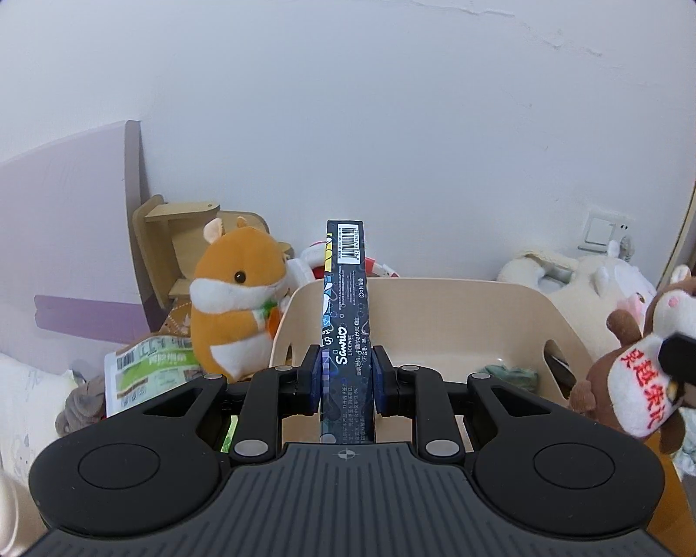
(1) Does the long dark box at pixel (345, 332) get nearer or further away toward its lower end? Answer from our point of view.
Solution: Nearer
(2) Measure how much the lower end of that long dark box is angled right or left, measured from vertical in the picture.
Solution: 1 degree right
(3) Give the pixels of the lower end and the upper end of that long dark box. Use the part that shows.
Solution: (347, 444) and (344, 220)
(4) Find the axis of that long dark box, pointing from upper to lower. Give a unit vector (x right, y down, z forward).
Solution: x=0.01, y=0.75, z=-0.66
